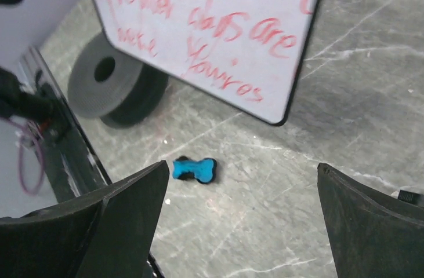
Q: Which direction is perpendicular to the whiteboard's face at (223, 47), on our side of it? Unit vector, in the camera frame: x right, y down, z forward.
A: x=-0.61, y=0.59, z=-0.53
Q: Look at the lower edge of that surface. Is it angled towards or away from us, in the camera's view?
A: Away from us
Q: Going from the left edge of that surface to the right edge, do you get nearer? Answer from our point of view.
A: Yes
